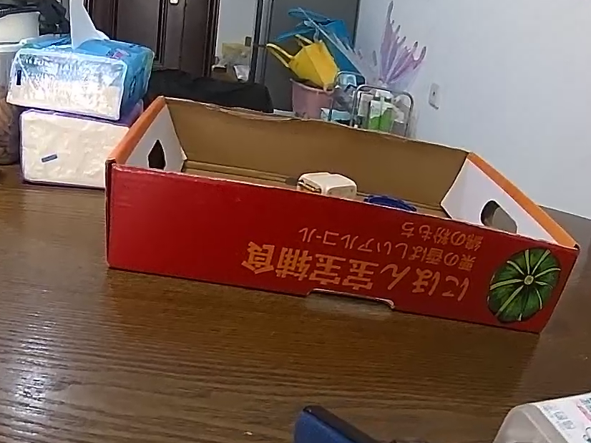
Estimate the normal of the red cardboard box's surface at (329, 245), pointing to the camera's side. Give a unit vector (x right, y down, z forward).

x=0.08, y=0.43, z=-0.90

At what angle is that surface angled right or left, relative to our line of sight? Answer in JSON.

{"direction": "right", "degrees": 8}

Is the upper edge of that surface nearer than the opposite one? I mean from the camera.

Yes.

